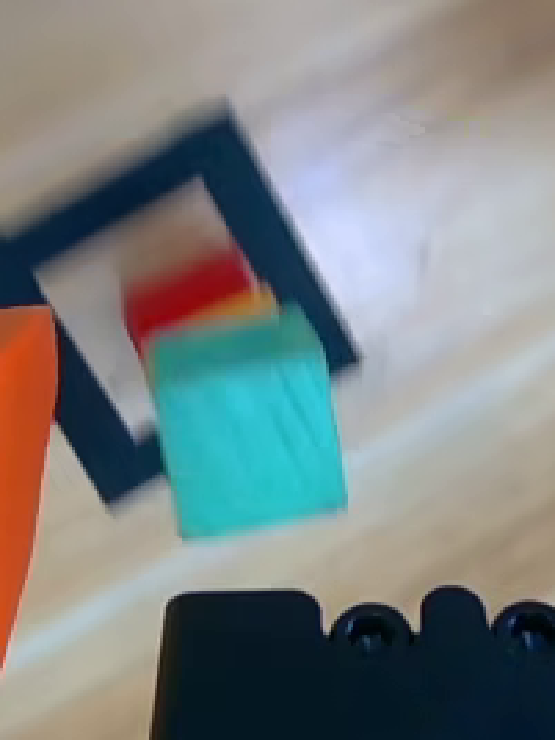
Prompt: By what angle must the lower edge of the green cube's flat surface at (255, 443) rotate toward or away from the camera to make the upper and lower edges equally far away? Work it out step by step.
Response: Normal (right, down, forward): (0.13, 0.33, -0.94)
Result: turn it 23° toward the camera

